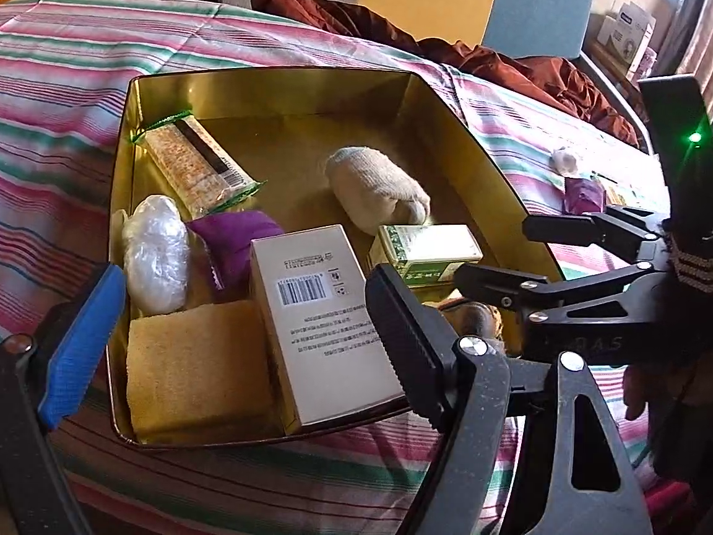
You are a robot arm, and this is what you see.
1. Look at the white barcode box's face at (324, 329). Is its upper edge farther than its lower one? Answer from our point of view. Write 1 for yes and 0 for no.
1
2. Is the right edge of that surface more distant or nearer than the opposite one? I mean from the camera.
More distant
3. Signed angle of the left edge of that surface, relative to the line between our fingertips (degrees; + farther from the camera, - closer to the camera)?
-1
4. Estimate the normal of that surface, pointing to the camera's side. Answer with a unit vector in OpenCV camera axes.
(0.25, -0.52, -0.81)
